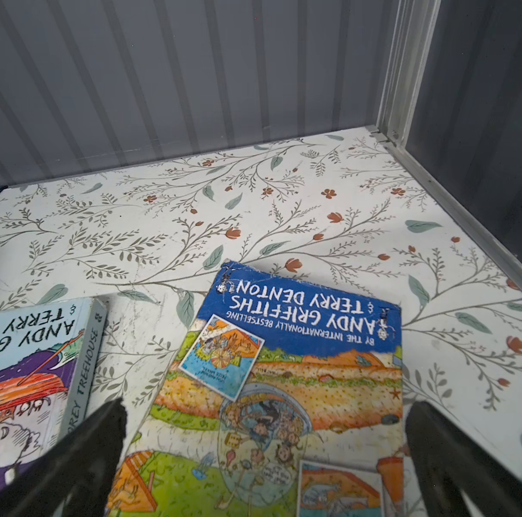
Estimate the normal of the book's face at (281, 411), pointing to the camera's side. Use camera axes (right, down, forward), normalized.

[-0.01, -0.67, -0.75]

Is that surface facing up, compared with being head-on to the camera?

yes

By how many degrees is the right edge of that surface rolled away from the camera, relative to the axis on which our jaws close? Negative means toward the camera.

0

